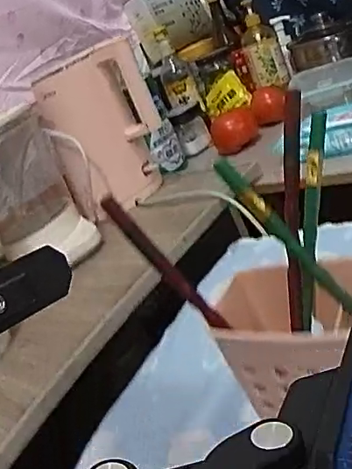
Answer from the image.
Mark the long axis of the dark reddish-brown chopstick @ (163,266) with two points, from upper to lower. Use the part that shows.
(103,198) and (226,330)
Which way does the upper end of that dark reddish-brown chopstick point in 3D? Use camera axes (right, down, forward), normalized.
(-0.67, -0.72, -0.19)
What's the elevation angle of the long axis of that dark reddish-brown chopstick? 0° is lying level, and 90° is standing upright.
70°
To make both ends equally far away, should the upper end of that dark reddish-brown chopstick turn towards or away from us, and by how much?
turn it away from us by 13°
